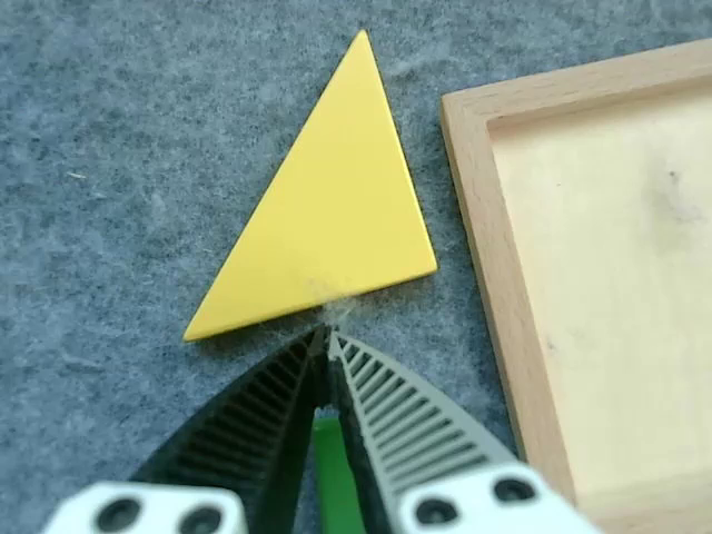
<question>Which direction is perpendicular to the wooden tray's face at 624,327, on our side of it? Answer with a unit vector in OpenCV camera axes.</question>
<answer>x=-0.03, y=-0.09, z=-1.00</answer>
